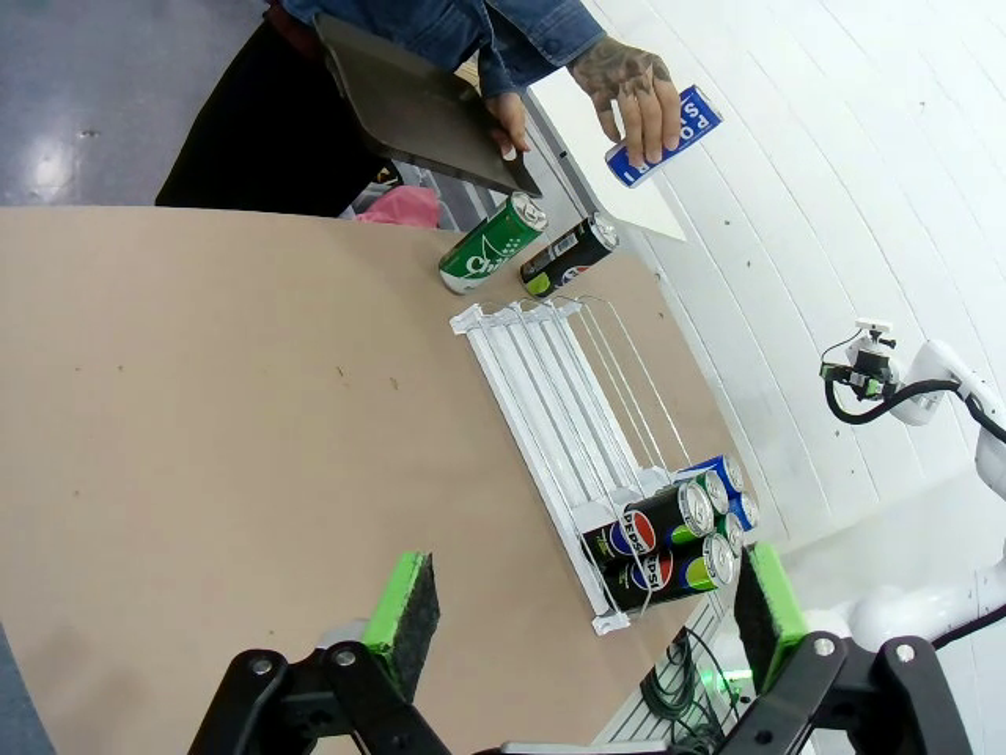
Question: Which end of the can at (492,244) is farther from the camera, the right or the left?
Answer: left

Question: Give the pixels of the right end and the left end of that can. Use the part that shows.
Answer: (538,206) and (446,283)

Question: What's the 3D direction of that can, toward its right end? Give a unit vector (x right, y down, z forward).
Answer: [0.67, -0.43, -0.61]

